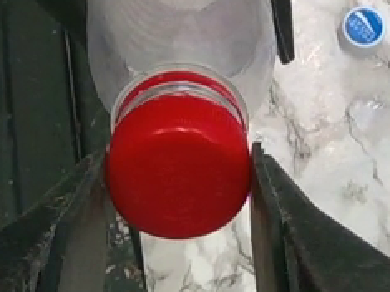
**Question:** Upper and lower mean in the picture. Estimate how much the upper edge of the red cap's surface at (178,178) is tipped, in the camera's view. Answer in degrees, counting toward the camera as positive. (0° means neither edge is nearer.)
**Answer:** 35

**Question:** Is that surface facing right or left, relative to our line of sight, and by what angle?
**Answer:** Right by 1 deg.

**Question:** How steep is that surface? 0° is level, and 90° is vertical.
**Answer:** 40 deg.

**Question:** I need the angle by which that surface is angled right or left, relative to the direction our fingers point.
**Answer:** Right by 3 deg.

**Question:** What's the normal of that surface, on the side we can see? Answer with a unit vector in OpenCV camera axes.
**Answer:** (0.04, 0.53, -0.84)

